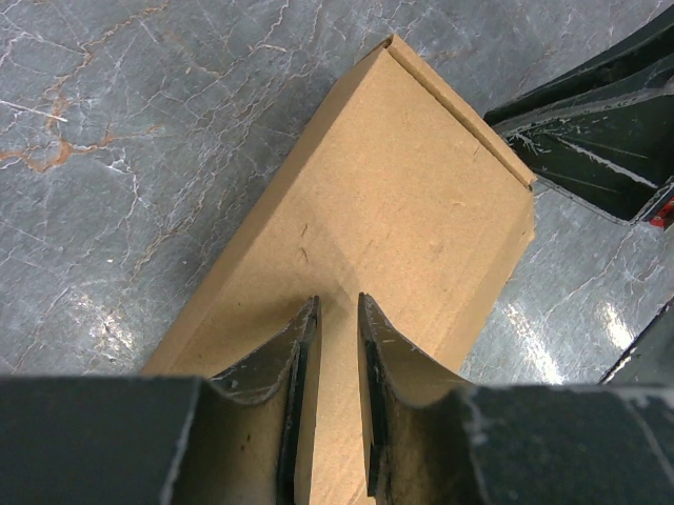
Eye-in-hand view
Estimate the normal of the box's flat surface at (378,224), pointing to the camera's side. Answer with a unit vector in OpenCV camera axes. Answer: x=0.35, y=0.08, z=-0.93
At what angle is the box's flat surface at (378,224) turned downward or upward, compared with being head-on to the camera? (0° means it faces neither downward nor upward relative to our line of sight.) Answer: Down by 1°
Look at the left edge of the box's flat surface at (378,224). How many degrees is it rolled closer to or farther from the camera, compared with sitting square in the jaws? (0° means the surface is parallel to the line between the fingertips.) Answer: Closer by 21°
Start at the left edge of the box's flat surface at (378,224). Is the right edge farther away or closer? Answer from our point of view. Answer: Farther away
